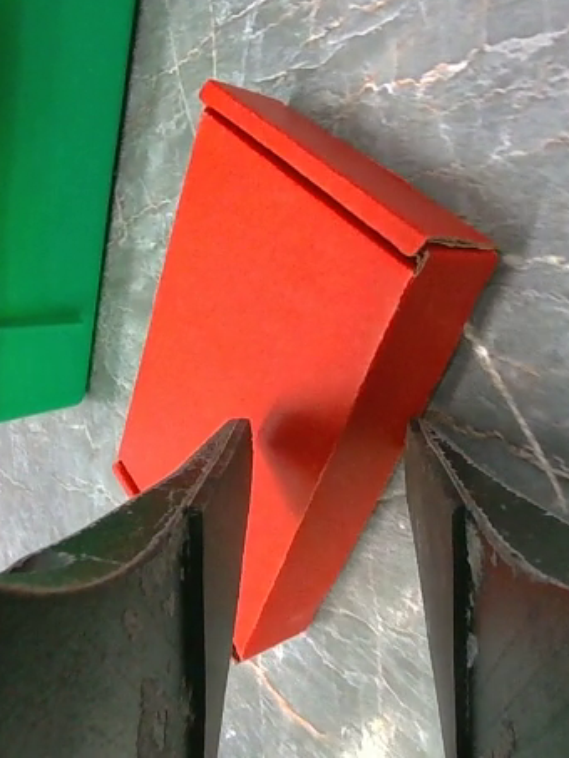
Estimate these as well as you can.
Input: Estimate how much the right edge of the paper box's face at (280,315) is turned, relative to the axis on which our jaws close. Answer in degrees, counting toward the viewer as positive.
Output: 48
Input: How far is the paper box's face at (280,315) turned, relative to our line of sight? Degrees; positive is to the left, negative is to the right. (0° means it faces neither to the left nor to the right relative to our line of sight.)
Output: 52
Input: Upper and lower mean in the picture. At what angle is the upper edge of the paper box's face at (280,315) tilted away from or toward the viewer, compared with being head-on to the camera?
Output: toward by 3°
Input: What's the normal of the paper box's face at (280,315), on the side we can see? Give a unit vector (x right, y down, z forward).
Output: [-0.79, 0.10, -0.61]
